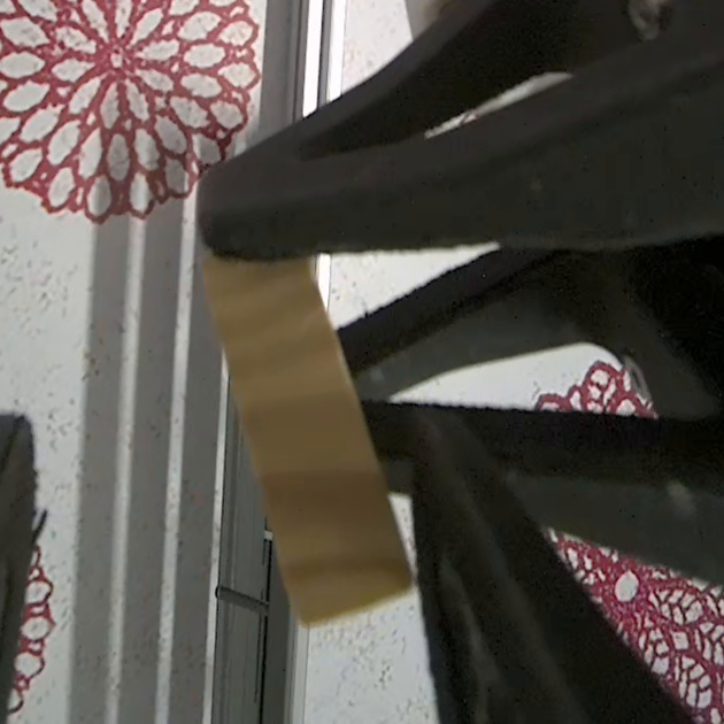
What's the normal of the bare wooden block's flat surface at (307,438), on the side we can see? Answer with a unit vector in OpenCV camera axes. (-0.03, -0.02, -1.00)
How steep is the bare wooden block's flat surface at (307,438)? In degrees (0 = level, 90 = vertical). 62°
